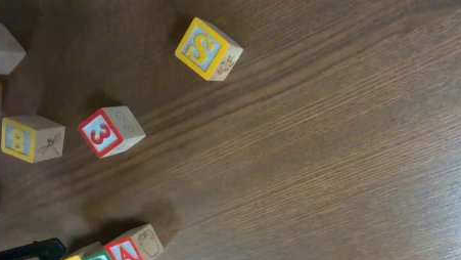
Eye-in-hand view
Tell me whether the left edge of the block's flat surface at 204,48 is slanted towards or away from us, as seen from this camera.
Away from us.
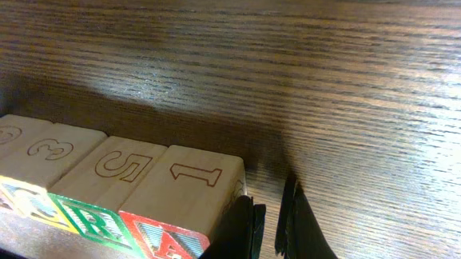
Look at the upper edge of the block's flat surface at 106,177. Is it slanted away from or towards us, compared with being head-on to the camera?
Away from us.
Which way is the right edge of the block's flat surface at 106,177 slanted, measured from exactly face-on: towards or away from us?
Towards us.
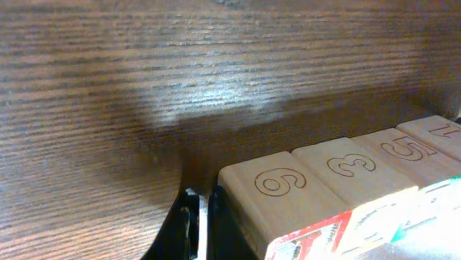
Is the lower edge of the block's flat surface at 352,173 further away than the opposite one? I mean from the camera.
No.
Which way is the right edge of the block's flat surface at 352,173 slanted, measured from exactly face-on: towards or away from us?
Away from us.
